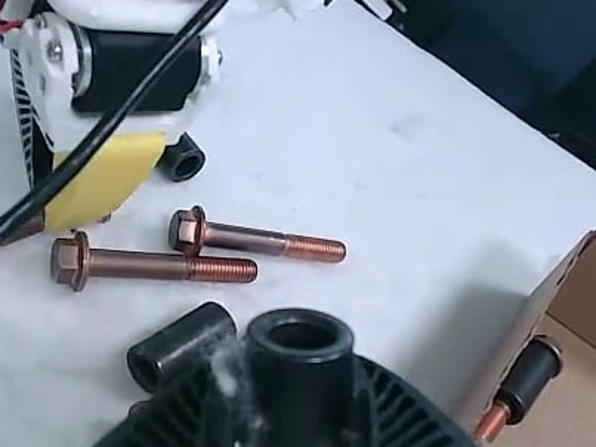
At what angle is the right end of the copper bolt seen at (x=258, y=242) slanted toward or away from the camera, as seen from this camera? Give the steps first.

Ends: right (x=345, y=254); left (x=169, y=229)
Axis, left to right (right, down, forward): x=0.91, y=0.14, z=0.40
Result: Away from the camera by 21°.

